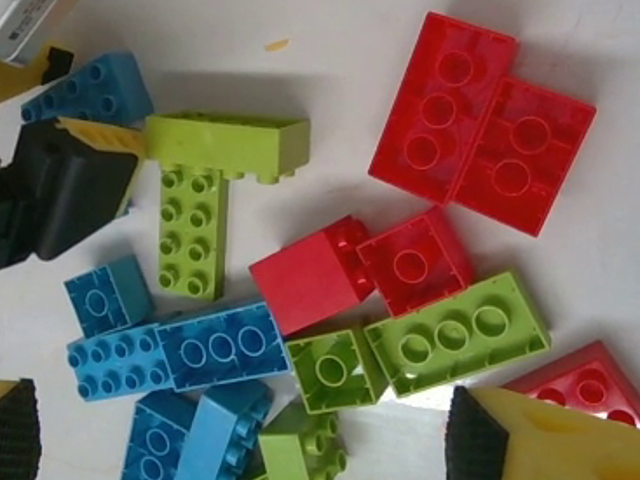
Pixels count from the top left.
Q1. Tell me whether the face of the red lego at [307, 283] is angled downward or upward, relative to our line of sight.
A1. Down

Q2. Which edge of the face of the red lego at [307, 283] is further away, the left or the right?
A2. Left

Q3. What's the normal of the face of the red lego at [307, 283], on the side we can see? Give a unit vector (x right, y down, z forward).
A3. (-0.38, 0.22, -0.90)

